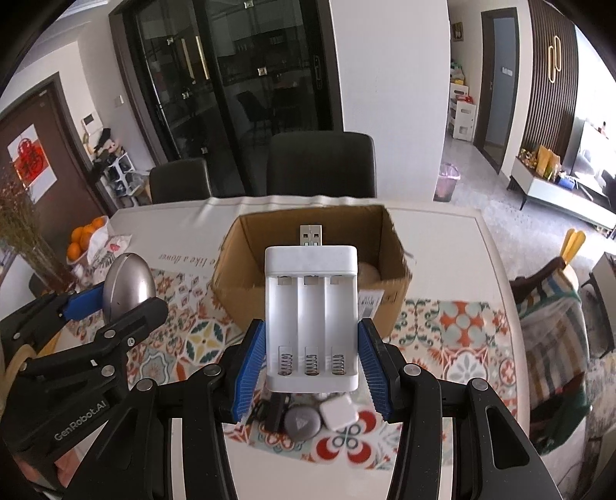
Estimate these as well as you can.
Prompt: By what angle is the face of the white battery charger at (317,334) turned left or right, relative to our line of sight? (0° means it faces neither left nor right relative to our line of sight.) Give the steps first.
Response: Normal (right, down, forward): [-0.03, -0.33, -0.94]
Result: 0 degrees

